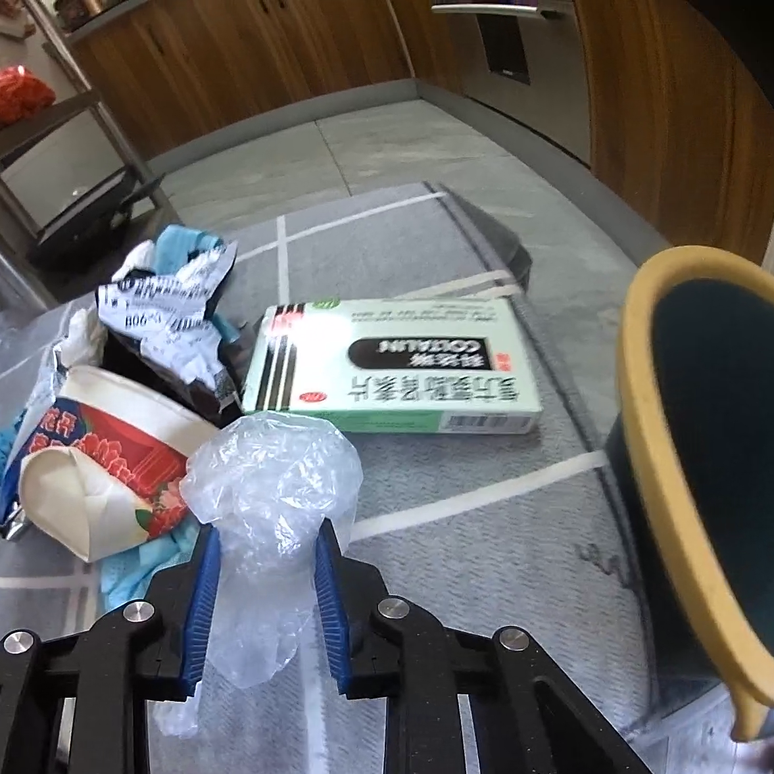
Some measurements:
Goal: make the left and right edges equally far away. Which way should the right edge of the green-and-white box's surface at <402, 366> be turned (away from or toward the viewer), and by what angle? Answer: turn it 3 degrees toward the viewer
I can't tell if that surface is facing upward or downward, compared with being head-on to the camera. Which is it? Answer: up
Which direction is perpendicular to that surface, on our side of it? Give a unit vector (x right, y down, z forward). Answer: [0.01, -0.63, -0.78]
